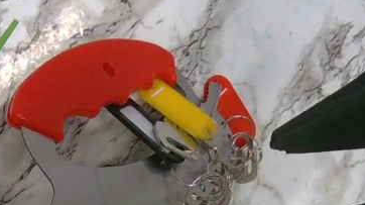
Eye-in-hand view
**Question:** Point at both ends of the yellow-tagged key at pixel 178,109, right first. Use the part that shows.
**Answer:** 212,135 and 143,83

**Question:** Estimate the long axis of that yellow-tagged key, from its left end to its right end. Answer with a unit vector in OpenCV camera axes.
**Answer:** (0.81, 0.59, 0.06)

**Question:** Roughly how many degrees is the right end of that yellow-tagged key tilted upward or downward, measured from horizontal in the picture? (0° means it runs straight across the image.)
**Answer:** down by 37 deg

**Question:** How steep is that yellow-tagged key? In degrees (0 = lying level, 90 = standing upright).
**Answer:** 18 deg

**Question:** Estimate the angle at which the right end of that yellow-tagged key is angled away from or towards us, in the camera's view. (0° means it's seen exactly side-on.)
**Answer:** away by 4 deg

